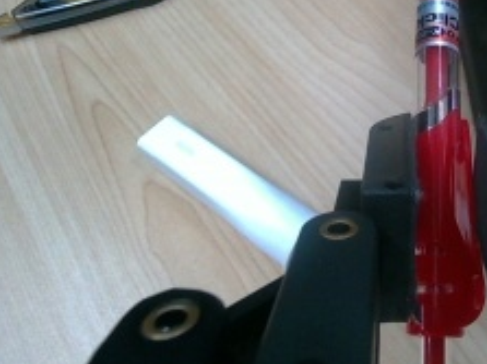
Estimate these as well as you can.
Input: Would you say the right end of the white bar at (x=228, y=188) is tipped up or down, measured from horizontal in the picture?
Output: down
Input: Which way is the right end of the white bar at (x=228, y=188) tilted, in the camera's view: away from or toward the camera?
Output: toward
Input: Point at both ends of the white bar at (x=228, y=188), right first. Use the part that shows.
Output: (x=298, y=245) and (x=153, y=126)
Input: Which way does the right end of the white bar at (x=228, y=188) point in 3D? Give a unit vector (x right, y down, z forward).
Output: x=0.65, y=0.55, z=-0.52
